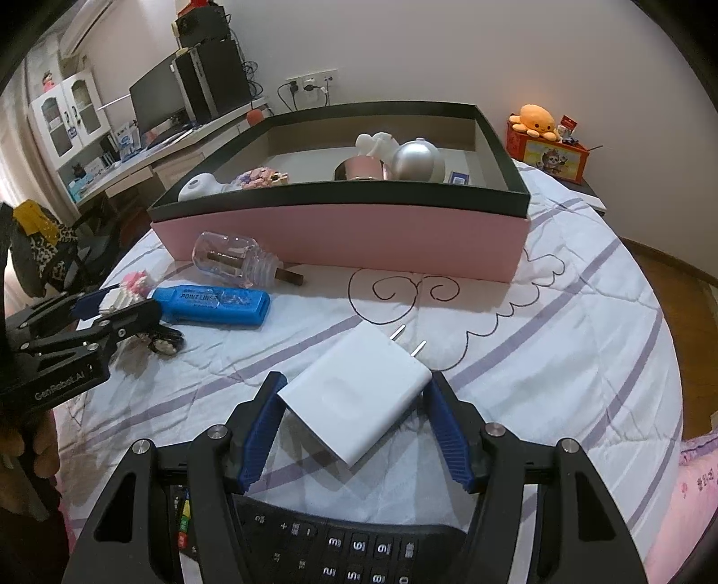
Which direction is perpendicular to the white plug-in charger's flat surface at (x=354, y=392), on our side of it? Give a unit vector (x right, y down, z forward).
[0.02, -0.62, -0.78]
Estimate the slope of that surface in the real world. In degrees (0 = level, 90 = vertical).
10°.
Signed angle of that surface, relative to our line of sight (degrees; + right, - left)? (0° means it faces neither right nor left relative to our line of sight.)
1
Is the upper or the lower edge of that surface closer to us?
Lower.
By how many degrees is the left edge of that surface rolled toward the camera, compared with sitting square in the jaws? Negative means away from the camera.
0
